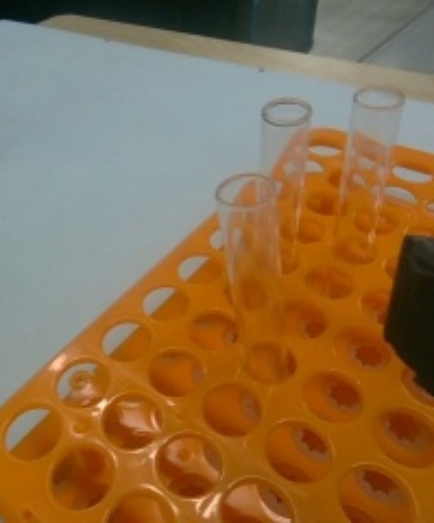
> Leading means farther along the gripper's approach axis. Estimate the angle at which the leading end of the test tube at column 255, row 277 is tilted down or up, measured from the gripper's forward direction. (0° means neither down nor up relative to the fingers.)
65° down
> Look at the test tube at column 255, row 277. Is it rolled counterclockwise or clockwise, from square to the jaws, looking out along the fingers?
Counterclockwise
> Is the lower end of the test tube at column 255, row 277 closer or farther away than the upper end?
Farther away
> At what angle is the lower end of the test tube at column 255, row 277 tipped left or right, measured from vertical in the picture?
7° right
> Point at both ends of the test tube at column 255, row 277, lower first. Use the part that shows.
column 268, row 383 and column 242, row 174
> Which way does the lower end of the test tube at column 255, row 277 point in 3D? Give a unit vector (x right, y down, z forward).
x=0.13, y=0.71, z=0.69
